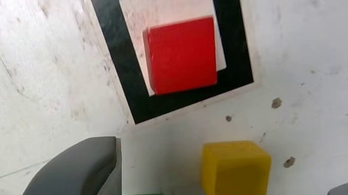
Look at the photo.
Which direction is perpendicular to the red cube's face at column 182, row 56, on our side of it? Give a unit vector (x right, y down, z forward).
(0.13, 0.15, -0.98)

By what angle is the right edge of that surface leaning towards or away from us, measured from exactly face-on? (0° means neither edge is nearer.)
9 degrees away.

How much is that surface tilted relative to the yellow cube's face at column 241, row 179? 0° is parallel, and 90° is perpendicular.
1 degree.

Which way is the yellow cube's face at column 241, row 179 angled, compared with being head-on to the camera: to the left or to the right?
Right.

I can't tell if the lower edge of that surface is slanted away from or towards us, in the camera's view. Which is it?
Away.

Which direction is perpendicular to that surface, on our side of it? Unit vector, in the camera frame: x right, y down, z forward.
(0.14, 0.15, -0.98)

